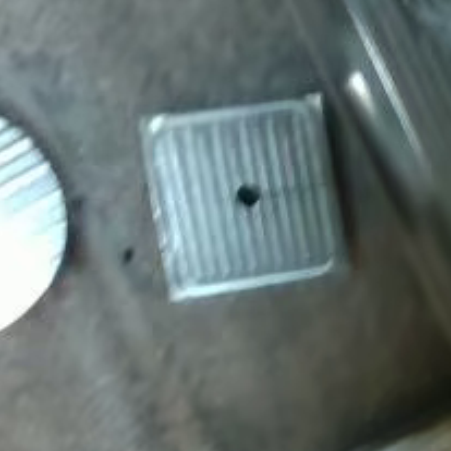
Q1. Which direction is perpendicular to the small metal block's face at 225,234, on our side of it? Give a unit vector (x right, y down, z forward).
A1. [0.09, -0.04, -0.99]

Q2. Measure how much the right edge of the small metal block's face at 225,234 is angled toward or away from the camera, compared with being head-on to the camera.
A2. away from the camera by 5°

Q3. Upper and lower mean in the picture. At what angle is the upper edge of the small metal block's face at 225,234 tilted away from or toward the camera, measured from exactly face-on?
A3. away from the camera by 2°

